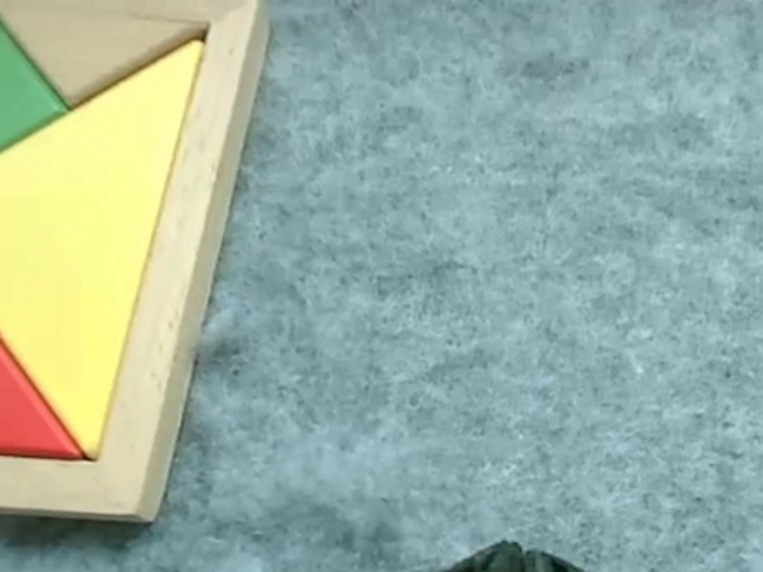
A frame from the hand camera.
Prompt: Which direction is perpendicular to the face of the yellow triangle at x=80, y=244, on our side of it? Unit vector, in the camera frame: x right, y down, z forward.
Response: [-0.15, -0.45, -0.88]

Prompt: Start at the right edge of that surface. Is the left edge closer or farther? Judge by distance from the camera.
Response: Farther.

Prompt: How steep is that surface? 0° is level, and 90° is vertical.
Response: 1 deg.

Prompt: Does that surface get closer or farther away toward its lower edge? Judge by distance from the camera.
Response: Closer.

